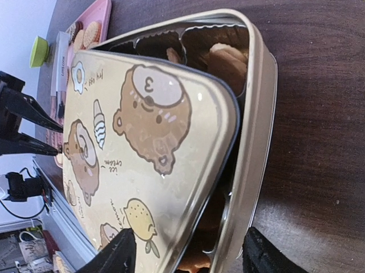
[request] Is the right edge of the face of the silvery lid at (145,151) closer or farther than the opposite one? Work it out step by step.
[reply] Normal (right, down, forward): [-0.62, 0.04, -0.78]
Result: closer
